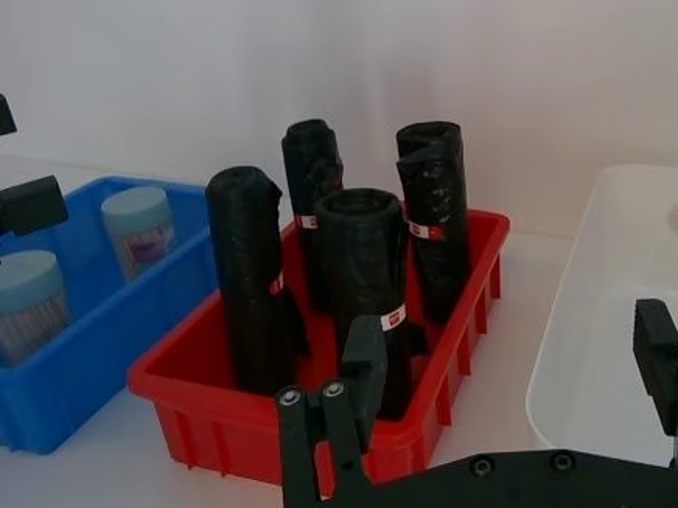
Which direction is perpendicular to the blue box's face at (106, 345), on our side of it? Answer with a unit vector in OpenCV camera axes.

[0.89, 0.22, -0.41]

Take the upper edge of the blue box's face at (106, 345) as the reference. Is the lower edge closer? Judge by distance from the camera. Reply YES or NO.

NO

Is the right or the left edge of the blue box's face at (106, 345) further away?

The right edge

